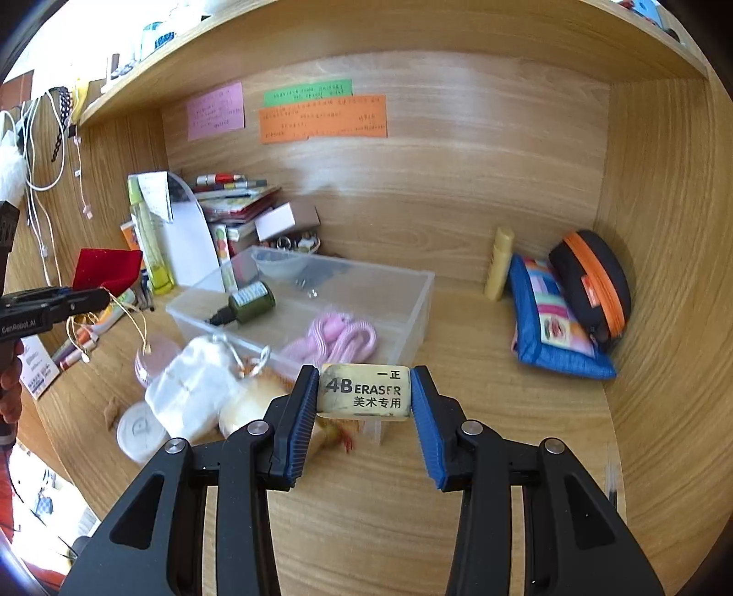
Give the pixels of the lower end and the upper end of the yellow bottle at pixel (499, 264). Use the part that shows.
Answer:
(491, 300) and (506, 227)
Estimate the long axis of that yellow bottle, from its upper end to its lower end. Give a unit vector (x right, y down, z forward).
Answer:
[0.04, 0.82, 0.56]
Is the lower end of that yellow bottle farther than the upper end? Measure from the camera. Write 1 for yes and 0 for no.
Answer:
1
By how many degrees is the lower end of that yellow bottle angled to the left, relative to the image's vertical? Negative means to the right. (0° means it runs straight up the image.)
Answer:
11
